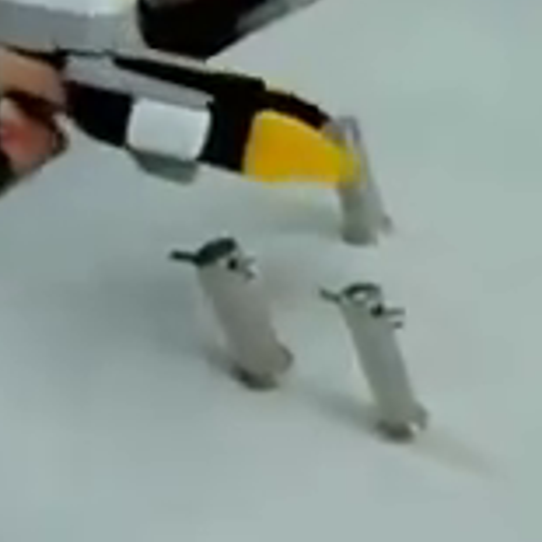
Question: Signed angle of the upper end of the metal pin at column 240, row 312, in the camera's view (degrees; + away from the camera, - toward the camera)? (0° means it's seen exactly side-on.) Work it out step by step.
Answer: Ends: upper column 210, row 237; lower column 272, row 387
Axis, lower to upper (right, down, forward): [-0.31, -0.82, -0.48]
Result: -31

